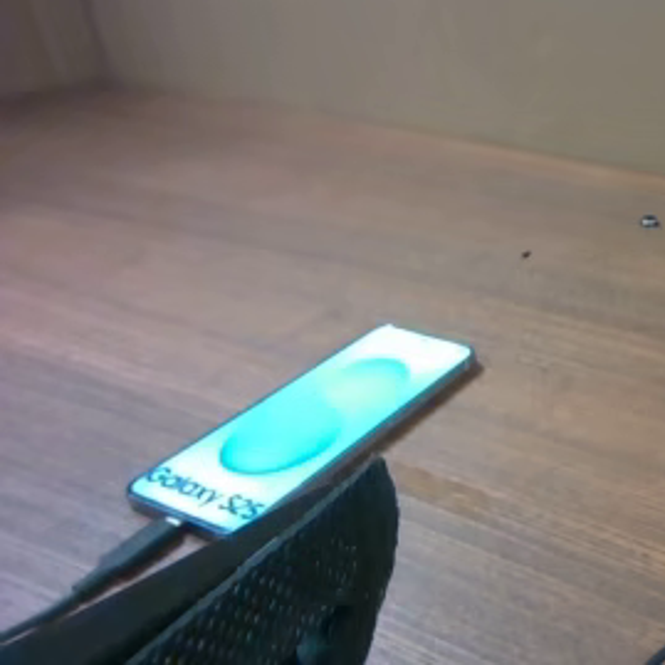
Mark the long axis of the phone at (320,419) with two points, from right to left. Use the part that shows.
(457,328) and (152,531)
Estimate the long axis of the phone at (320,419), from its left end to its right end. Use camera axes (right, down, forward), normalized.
[0.74, -0.45, 0.50]
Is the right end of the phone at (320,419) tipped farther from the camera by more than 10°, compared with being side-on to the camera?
yes
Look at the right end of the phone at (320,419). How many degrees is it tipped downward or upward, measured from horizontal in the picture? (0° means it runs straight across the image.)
34° upward
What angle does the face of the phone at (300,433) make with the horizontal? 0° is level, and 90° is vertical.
2°
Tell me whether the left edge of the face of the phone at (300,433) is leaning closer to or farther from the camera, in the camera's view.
farther from the camera
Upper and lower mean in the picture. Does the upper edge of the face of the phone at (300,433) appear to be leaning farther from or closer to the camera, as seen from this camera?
farther from the camera
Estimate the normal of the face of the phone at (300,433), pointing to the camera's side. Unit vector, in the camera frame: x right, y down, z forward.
[-0.20, -0.86, -0.47]
